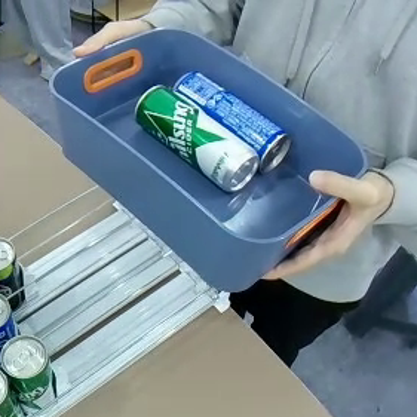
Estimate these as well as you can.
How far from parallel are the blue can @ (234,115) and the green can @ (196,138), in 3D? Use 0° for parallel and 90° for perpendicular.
2 degrees

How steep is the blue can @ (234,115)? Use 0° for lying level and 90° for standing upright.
1 degree

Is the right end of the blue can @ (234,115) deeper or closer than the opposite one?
Closer

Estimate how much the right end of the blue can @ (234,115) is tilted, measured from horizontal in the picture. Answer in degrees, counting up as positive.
-36

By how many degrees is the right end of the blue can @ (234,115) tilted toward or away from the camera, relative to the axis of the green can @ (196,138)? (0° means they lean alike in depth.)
2 degrees away from the camera

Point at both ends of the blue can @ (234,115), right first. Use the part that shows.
(287,155) and (180,78)

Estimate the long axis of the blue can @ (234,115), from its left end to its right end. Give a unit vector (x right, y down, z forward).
[0.72, 0.61, -0.33]

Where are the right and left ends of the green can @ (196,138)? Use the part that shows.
(250,180) and (140,99)

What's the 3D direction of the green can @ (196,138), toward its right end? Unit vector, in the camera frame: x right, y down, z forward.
[0.71, 0.60, -0.36]

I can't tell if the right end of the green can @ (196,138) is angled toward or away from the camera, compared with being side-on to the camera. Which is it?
Toward the camera

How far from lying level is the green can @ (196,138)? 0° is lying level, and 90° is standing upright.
0 degrees

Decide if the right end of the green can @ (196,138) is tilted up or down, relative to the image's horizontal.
Down

